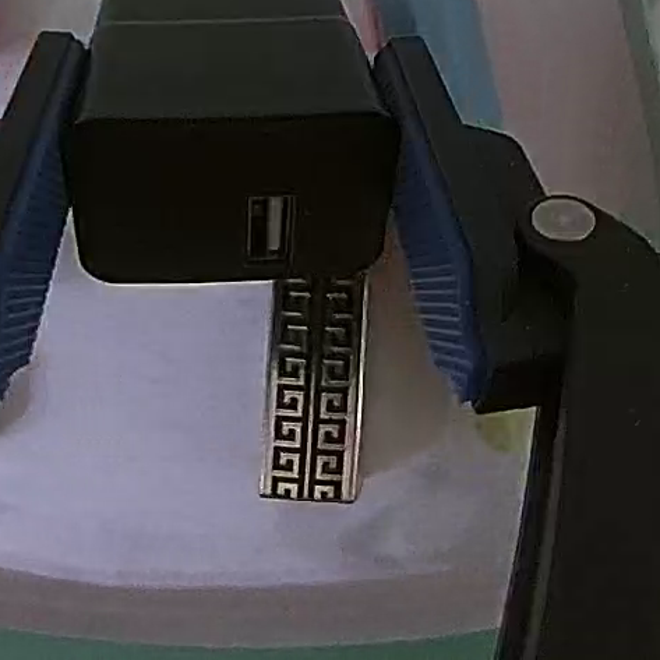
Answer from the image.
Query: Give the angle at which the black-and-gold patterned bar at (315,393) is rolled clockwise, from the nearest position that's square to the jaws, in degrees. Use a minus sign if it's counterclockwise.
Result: 1
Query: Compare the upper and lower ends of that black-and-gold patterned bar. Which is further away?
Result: the lower end
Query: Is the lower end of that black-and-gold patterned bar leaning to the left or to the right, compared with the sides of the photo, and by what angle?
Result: 2 deg to the left
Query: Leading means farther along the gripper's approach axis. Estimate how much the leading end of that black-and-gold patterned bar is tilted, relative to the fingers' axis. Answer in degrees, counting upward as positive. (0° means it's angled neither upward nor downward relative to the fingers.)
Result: 51
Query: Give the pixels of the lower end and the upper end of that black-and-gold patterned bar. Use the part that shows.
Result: (311,504) and (317,281)
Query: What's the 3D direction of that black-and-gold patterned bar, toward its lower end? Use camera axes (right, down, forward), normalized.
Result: x=0.00, y=0.99, z=0.16
